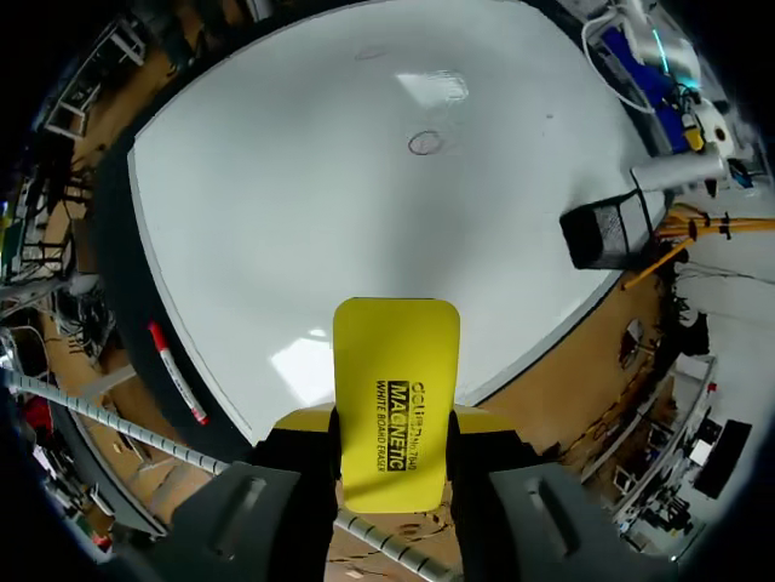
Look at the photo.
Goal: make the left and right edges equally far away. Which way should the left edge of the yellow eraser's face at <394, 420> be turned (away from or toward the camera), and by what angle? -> turn it 4° away from the camera
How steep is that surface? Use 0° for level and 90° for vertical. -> 9°
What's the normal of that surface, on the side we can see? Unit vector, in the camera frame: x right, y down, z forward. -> [0.03, -0.08, -1.00]
